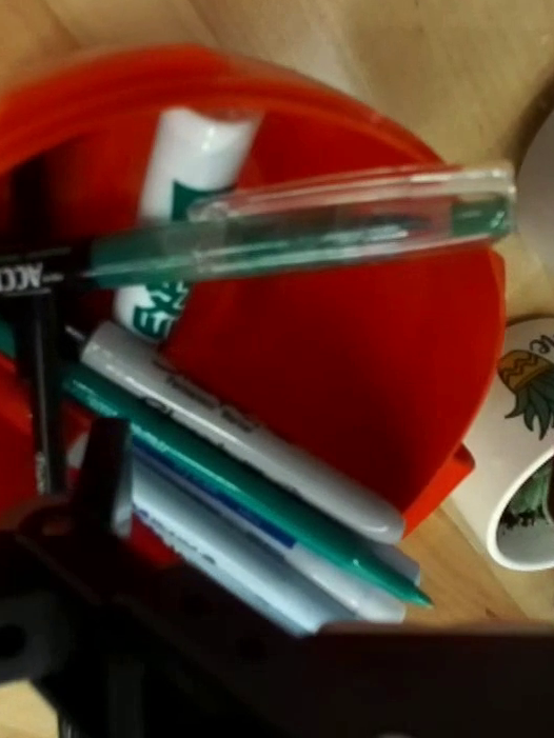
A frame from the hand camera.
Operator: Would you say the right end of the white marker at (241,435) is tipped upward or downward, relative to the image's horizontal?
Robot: Down.
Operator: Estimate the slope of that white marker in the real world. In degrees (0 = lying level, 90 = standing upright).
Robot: 36°.
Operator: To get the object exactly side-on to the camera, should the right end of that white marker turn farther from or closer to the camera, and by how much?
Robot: Turn it 5° closer to the camera.
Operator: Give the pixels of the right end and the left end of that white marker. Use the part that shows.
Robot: (400,538) and (89,337)
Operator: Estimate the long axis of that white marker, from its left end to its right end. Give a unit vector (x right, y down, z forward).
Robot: (0.84, 0.54, 0.07)
